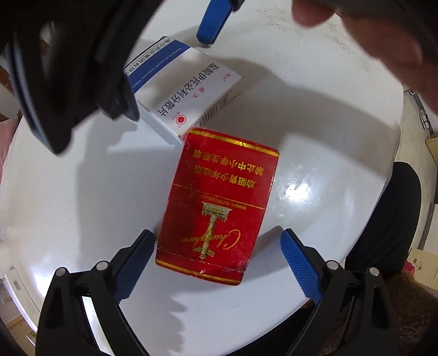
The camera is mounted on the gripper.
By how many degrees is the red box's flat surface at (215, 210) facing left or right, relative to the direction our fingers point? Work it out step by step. Normal (right, down, forward): x=0.01, y=-0.05, z=-1.00
Fingers: x=-0.02, y=-0.23, z=0.97
Result: Left by 1 degree
